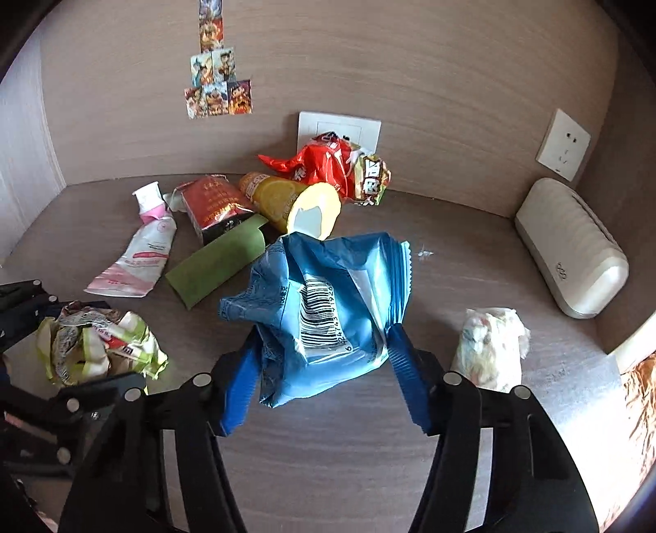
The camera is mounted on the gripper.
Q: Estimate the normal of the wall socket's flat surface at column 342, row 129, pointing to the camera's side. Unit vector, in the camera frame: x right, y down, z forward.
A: [-0.04, 0.70, -0.71]
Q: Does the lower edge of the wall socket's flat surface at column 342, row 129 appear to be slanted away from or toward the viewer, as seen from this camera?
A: Away
